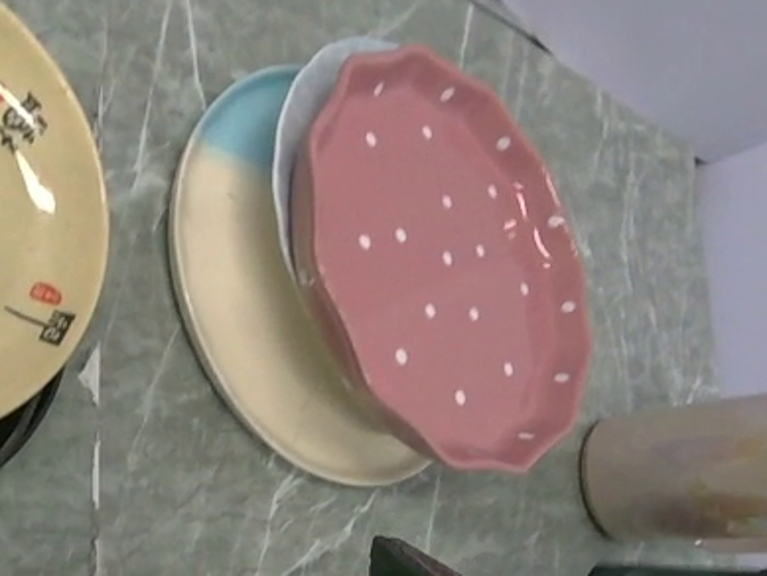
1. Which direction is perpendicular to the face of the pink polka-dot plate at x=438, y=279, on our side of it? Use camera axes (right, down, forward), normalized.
x=0.74, y=-0.29, z=-0.61
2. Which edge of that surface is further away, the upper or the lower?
Upper
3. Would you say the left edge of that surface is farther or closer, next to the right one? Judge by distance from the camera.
Closer
